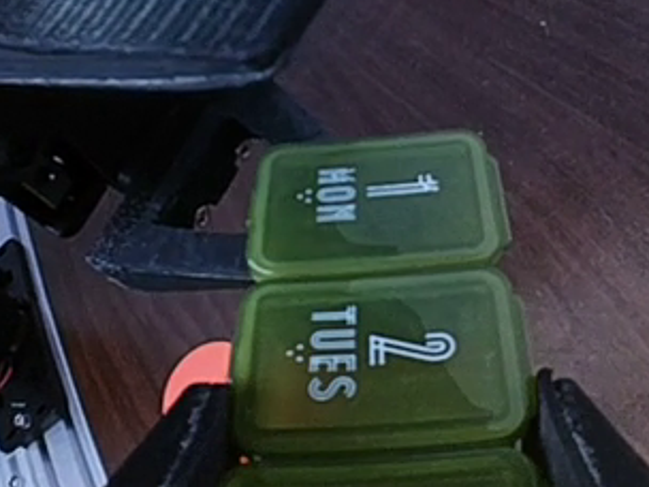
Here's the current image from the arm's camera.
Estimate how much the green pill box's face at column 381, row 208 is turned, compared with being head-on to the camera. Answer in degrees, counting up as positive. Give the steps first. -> Normal (right, down, forward): (-0.15, -0.60, -0.78)
Result: 40
